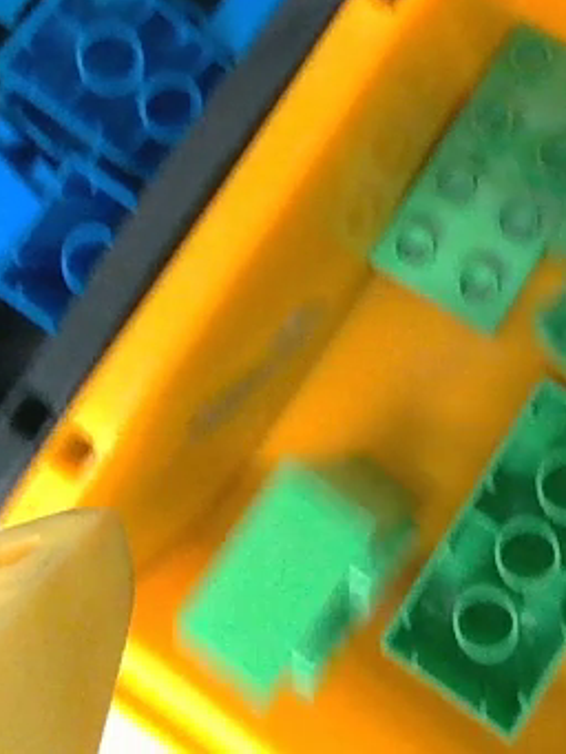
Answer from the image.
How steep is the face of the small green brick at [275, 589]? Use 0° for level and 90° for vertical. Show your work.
Normal (right, down, forward): (-0.25, 0.01, -0.97)
Up: (-0.28, 0.01, -0.96)
Result: 2 degrees
